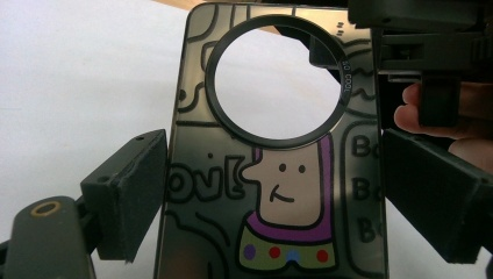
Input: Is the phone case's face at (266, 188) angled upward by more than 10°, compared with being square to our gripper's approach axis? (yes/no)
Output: Yes.
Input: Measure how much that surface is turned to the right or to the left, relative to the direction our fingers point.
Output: To the left by 2°.
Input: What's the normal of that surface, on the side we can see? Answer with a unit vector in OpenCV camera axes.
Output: (-0.02, -0.22, -0.98)
